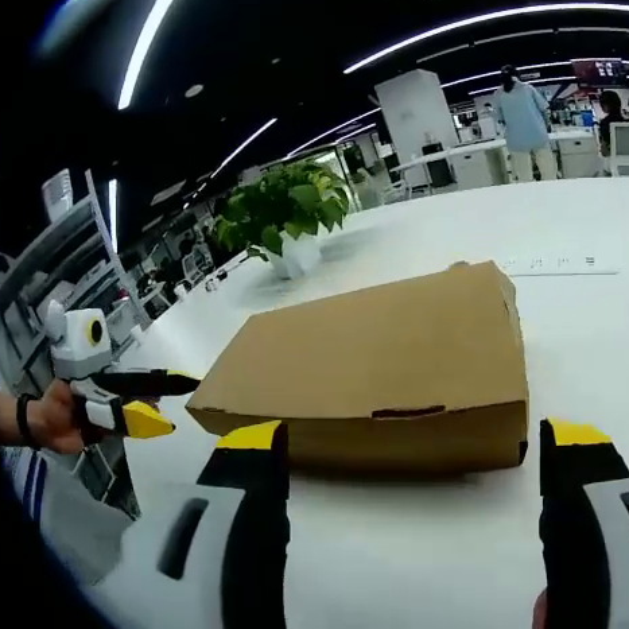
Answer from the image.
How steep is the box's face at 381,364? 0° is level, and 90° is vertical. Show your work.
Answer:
Normal (right, down, forward): x=-0.46, y=-0.78, z=-0.41
Up: x=-0.46, y=-0.79, z=-0.41
Result: 1°
